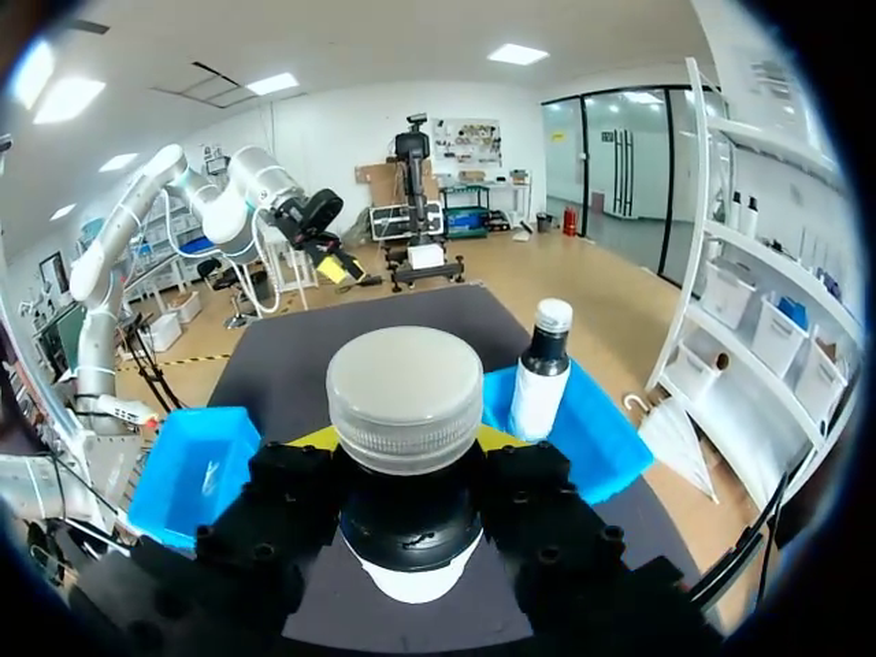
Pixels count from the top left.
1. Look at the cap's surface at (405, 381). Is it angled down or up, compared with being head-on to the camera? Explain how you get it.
Normal (right, down, forward): [0.04, -0.80, -0.60]
Result: up
